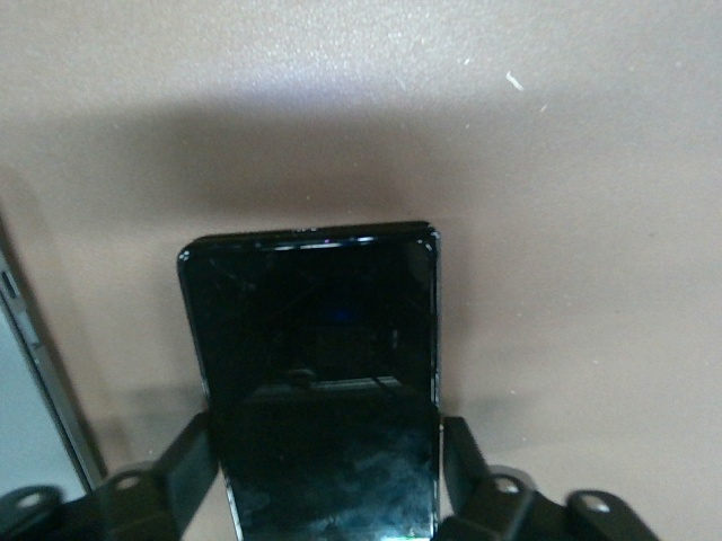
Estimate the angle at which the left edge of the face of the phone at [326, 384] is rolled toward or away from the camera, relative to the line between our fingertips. 1° toward
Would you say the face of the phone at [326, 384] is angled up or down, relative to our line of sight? down
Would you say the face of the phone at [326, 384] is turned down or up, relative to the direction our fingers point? down
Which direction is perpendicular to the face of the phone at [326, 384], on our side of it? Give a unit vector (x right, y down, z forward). x=0.03, y=0.31, z=-0.95
